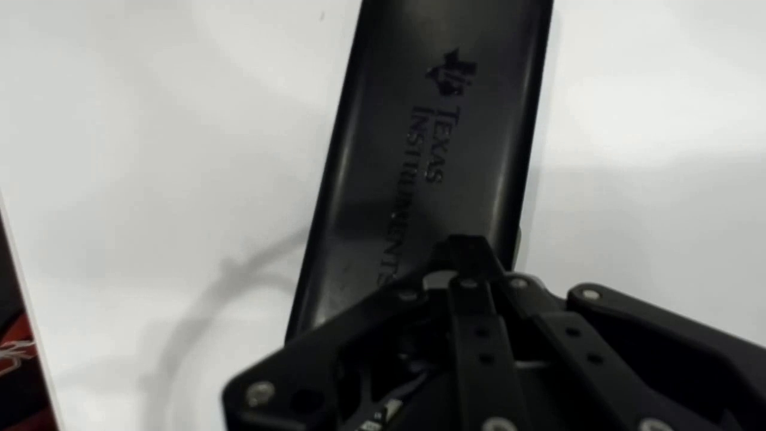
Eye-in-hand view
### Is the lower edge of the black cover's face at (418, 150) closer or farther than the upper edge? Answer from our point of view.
closer

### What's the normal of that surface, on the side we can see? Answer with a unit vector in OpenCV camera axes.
[-0.04, -0.12, -0.99]

